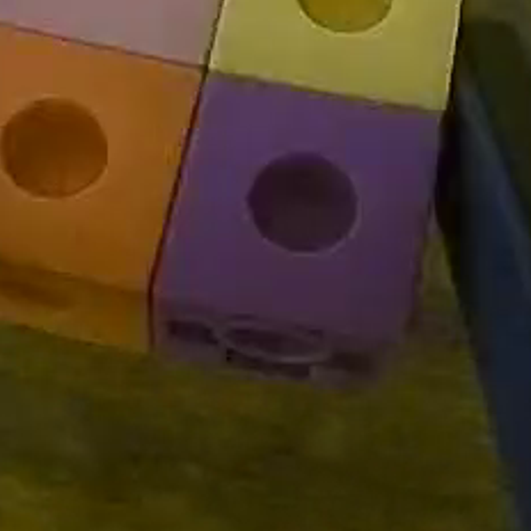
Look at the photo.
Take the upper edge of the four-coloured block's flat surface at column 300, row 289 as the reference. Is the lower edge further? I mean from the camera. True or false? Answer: false
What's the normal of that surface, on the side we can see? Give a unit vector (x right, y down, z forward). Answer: (0.04, -0.34, -0.94)
